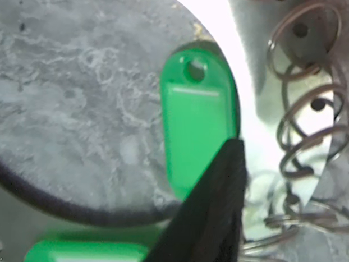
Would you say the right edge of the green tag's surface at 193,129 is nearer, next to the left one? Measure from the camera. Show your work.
Normal (right, down, forward): (-0.37, 0.60, -0.71)
Result: yes
